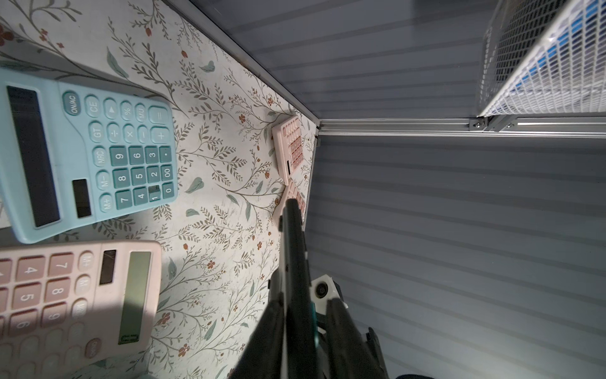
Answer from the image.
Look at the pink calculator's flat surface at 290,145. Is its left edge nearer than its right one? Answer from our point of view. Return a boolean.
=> True
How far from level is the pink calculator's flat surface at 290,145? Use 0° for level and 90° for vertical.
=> 6 deg.
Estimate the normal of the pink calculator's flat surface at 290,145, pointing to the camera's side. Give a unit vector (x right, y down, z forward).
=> [0.92, 0.08, -0.38]
